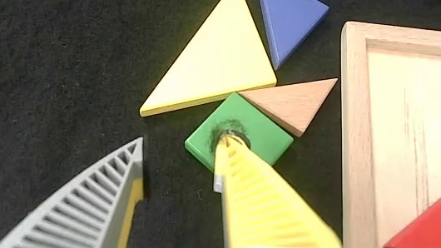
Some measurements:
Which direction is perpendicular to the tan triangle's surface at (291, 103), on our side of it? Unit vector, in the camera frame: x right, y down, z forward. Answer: x=0.17, y=-0.36, z=-0.92
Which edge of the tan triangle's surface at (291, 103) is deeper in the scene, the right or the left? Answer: The right edge.
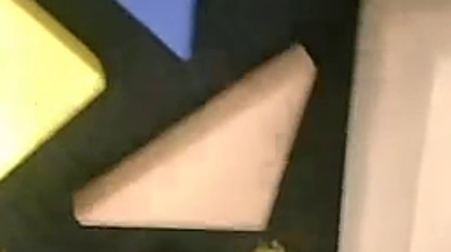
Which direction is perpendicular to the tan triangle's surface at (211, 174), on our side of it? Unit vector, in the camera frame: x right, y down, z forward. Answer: x=0.24, y=0.59, z=-0.77
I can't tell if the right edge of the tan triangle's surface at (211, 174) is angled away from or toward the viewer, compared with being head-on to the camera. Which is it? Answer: Away from the viewer.
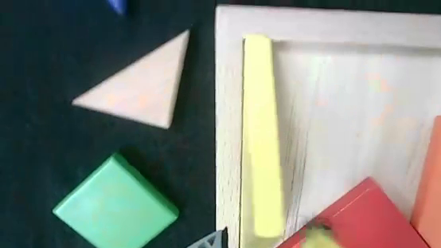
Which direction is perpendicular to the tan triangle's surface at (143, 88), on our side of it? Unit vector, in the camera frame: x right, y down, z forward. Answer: x=0.00, y=0.21, z=-0.98
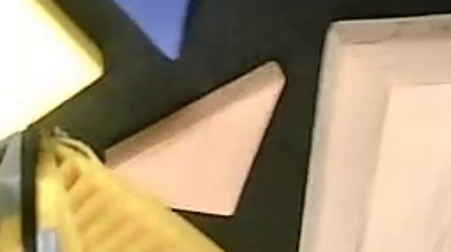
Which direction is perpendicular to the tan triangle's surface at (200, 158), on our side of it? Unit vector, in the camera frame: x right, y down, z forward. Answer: x=0.19, y=0.62, z=-0.76
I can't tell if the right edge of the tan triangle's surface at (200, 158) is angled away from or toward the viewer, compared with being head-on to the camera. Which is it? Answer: Away from the viewer.
